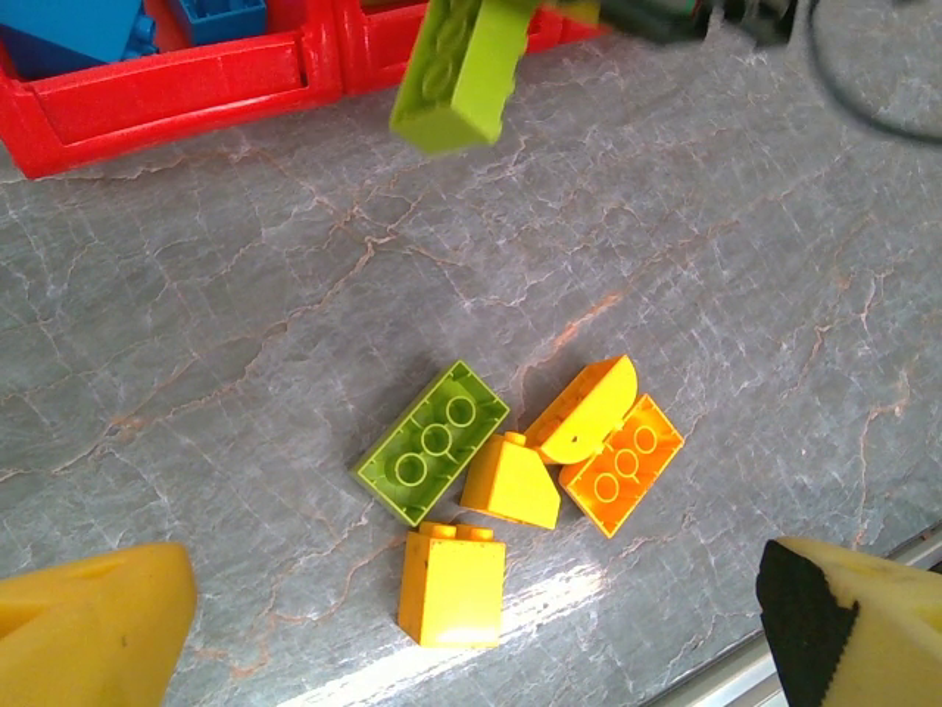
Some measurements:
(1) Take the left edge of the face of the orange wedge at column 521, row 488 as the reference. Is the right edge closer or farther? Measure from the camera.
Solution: farther
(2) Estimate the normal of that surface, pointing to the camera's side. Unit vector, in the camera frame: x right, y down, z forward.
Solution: x=0.34, y=-0.15, z=-0.93
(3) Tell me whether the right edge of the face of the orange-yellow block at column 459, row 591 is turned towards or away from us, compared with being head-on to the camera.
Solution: away
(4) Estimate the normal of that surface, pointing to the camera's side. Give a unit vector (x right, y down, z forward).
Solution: x=0.35, y=-0.18, z=-0.92
